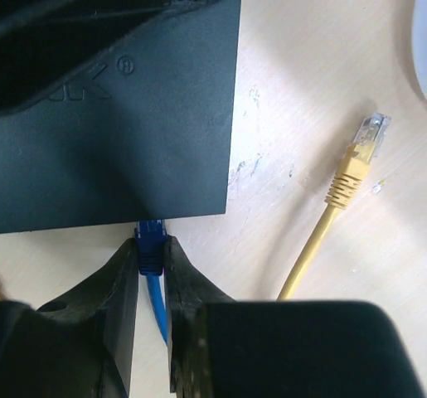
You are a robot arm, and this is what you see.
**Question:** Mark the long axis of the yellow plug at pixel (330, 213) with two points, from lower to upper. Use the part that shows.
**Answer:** (282, 302) and (382, 114)

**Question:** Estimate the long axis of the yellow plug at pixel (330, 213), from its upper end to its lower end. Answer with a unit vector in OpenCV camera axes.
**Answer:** x=-0.38, y=0.90, z=0.22

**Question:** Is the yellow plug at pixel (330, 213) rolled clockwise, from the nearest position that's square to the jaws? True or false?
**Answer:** True

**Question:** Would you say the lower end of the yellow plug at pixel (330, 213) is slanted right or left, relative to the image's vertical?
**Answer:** Left

